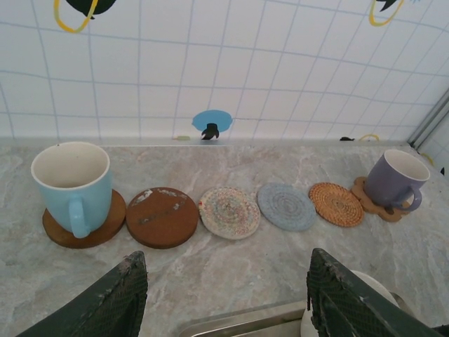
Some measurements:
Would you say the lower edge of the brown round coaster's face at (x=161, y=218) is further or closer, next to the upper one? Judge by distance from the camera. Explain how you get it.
Normal (right, down, forward): x=0.20, y=-0.72, z=-0.66
Result: Closer.
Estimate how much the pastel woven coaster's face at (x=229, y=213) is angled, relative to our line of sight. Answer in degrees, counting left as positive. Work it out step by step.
Normal (right, down, forward): x=0.21, y=-0.72, z=-0.66
Result: -16
